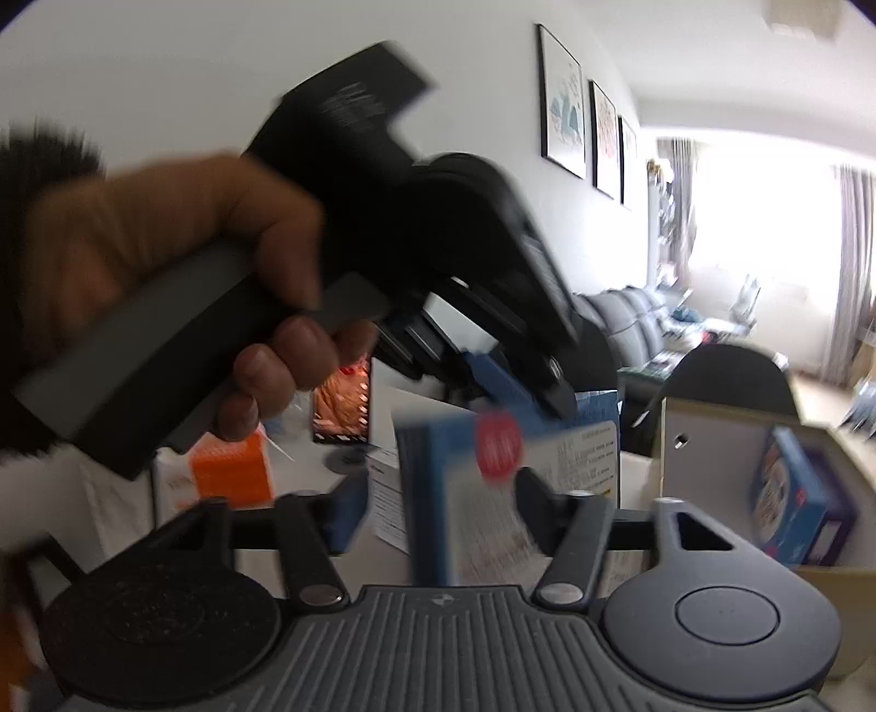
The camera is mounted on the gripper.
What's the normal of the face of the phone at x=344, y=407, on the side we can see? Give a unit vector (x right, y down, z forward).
x=0.01, y=-0.03, z=-1.00

